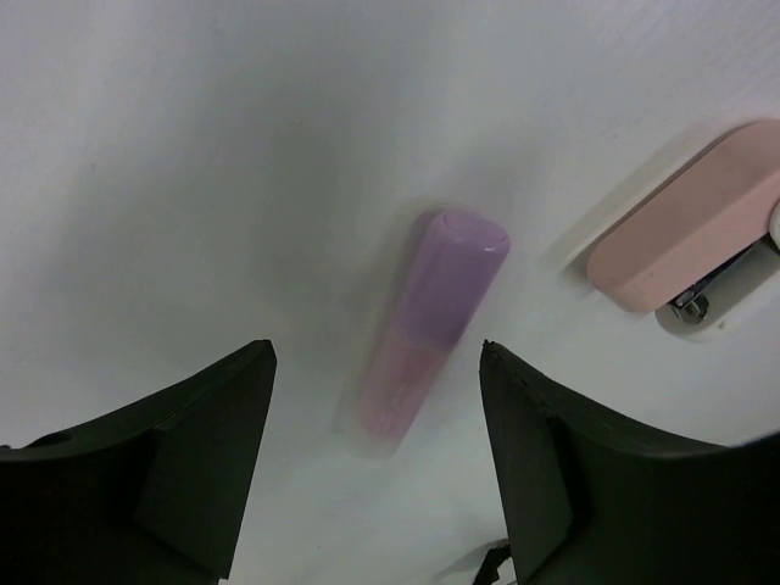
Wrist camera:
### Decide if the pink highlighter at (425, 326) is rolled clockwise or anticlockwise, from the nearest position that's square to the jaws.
Clockwise

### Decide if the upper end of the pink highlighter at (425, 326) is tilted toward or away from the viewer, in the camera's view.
Toward

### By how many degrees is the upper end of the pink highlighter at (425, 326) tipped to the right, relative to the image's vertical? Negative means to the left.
25

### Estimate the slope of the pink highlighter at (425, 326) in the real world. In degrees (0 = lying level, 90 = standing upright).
3 deg

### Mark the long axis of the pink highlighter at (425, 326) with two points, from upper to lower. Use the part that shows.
(476, 213) and (372, 441)

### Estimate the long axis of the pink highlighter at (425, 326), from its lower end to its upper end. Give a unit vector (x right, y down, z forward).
[0.26, -0.72, -0.64]

